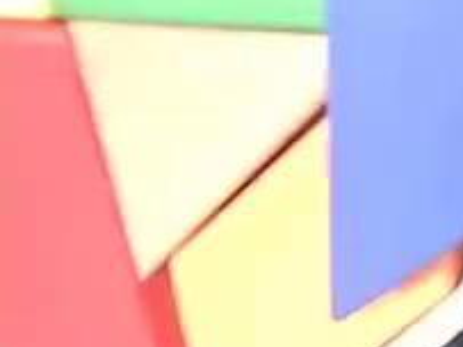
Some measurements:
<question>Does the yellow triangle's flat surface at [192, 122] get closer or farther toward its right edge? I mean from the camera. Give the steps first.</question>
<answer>Normal (right, down, forward): x=-0.41, y=0.49, z=-0.77
Result: closer</answer>
